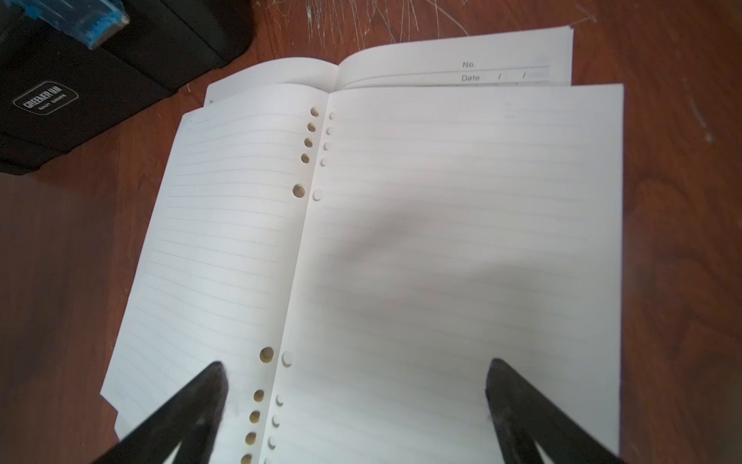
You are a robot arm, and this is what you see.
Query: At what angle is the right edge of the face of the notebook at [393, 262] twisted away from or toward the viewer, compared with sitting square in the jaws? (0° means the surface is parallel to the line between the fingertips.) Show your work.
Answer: Normal (right, down, forward): (-0.25, -0.17, -0.95)
Line between the fingertips: (1.00, 0.01, 0.04)
Result: 17 deg toward
